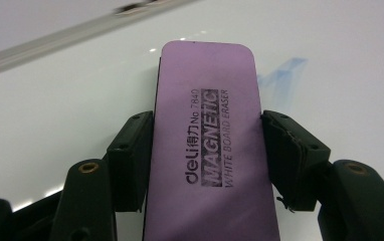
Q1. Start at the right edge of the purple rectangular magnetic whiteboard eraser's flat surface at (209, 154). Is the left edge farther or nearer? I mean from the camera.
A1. Nearer

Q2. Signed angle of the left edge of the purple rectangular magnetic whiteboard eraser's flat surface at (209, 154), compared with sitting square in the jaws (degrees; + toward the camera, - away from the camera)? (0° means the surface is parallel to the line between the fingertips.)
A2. 3

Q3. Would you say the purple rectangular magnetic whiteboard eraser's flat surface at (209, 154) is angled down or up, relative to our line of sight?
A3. Up

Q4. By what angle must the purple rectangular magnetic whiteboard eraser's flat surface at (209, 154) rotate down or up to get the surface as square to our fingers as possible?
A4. Turn it down by 44 deg

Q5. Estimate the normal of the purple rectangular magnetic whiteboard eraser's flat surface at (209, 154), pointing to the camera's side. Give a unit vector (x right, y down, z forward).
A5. (0.08, -0.44, -0.89)

